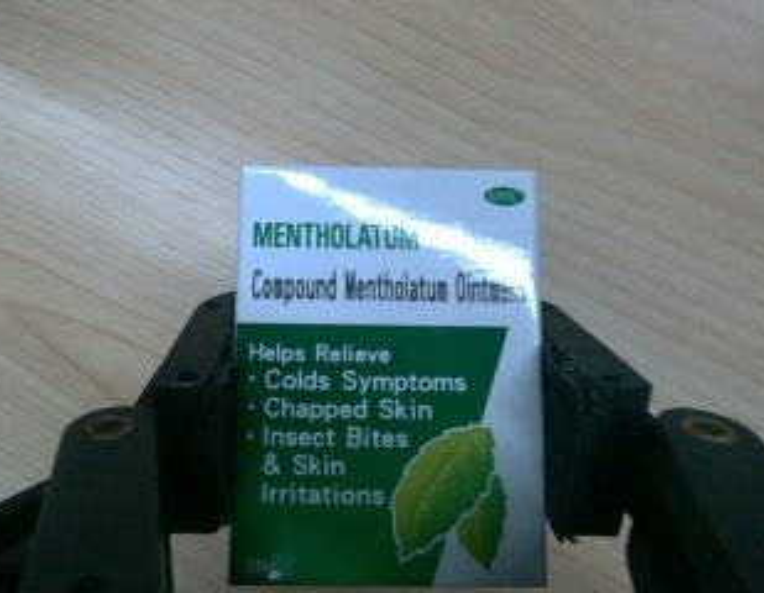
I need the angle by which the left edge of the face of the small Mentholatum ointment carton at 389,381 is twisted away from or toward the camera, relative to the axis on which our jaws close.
0°
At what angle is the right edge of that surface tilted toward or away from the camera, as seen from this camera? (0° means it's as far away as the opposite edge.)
7° away
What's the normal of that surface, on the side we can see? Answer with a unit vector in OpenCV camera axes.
[0.11, -0.13, -0.99]
